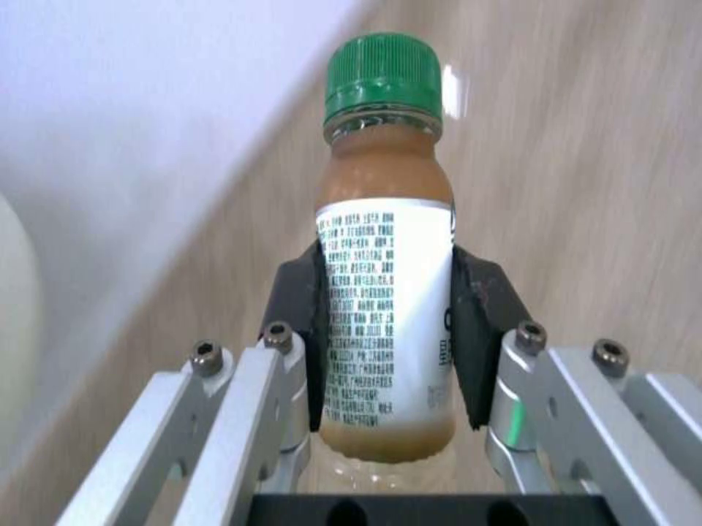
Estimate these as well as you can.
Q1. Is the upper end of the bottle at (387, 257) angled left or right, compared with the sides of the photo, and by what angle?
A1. left by 2 degrees

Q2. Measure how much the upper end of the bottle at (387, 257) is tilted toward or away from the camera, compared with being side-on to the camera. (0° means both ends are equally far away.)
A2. away by 7 degrees

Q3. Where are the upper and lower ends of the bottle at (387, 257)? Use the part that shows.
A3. (377, 33) and (395, 478)

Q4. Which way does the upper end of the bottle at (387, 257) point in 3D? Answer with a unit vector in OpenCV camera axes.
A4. [-0.04, -0.99, 0.09]

